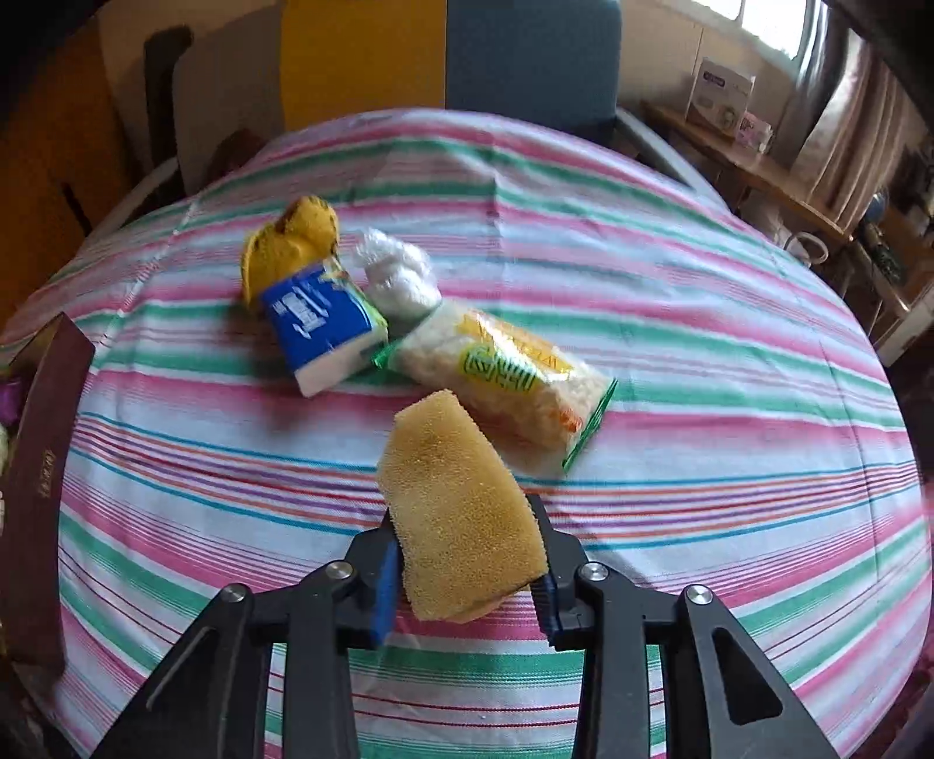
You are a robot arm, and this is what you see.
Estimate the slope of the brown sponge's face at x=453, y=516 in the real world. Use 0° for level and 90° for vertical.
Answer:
19 deg
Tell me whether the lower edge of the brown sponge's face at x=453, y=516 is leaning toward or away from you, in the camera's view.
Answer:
toward
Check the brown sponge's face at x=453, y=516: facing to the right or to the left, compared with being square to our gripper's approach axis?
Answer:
left
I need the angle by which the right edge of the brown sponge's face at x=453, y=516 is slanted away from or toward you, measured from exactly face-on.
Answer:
toward by 19 deg
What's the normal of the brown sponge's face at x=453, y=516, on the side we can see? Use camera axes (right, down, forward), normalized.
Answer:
[-0.29, -0.48, -0.83]
